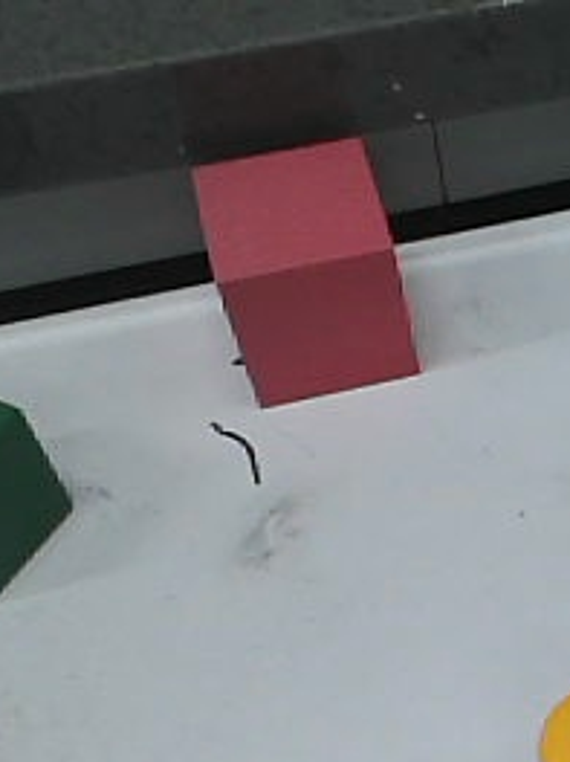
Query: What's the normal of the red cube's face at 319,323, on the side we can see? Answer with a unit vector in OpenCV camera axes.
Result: x=0.15, y=0.70, z=-0.70
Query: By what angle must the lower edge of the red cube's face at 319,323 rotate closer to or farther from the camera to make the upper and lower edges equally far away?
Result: turn it closer to the camera by 43°
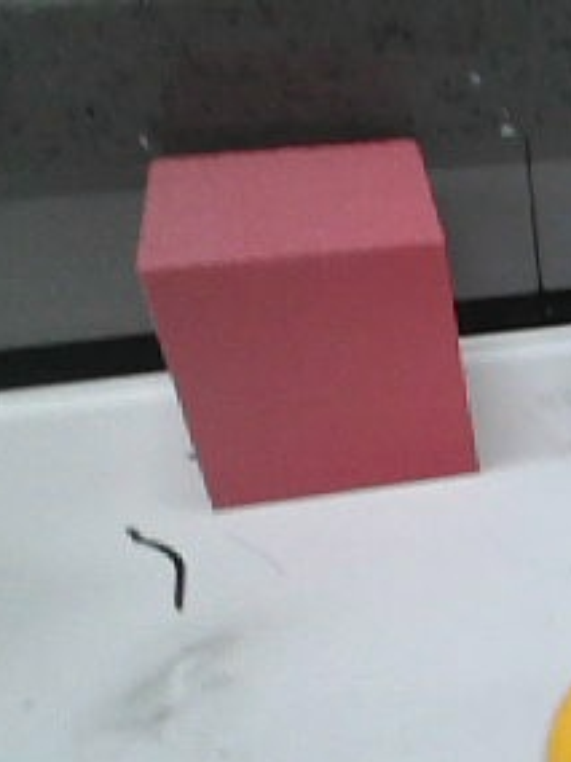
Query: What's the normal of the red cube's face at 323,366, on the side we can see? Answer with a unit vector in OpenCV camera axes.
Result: x=0.02, y=0.51, z=-0.86
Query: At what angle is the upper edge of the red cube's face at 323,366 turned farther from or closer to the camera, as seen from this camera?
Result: closer to the camera by 30°
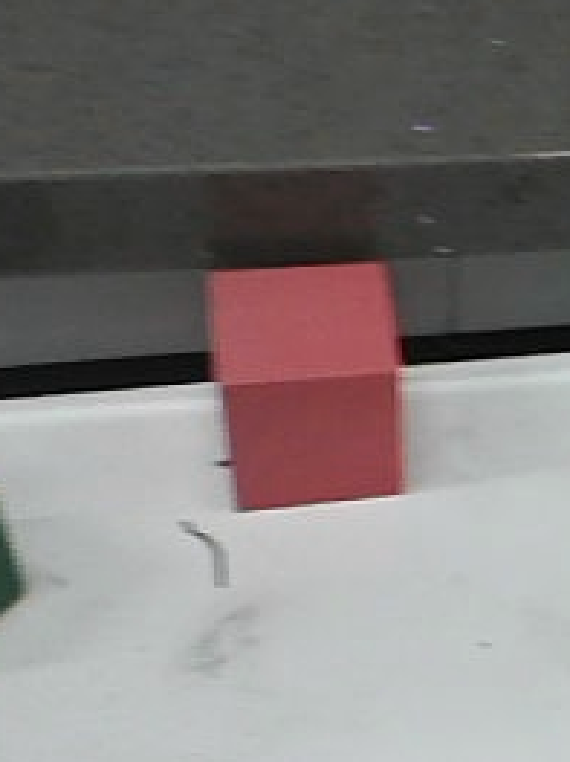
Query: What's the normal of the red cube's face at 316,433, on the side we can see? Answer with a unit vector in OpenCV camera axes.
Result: x=0.08, y=0.67, z=-0.74
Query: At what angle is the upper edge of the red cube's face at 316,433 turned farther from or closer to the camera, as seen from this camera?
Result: closer to the camera by 44°
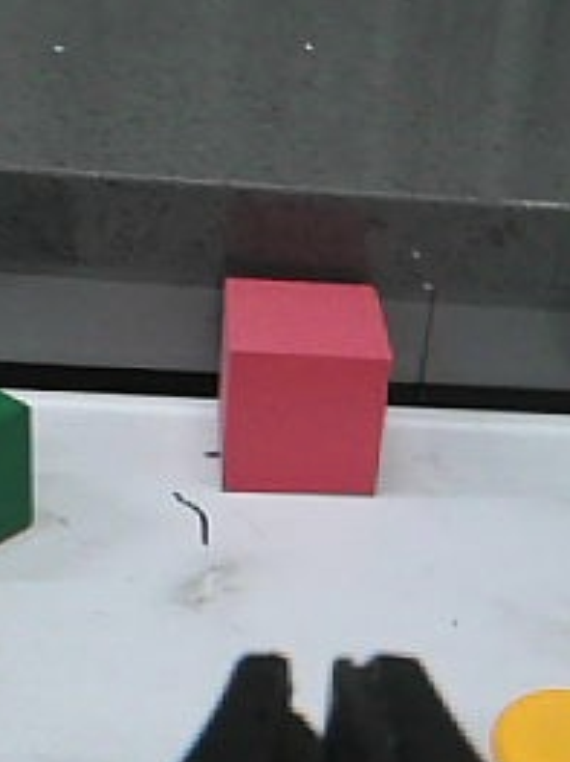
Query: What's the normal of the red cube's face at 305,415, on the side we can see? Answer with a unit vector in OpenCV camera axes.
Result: x=0.06, y=0.50, z=-0.86
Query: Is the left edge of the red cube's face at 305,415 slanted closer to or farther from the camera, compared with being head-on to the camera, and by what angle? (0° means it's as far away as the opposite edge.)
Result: closer to the camera by 5°
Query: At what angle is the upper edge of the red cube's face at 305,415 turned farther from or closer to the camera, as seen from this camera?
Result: closer to the camera by 32°
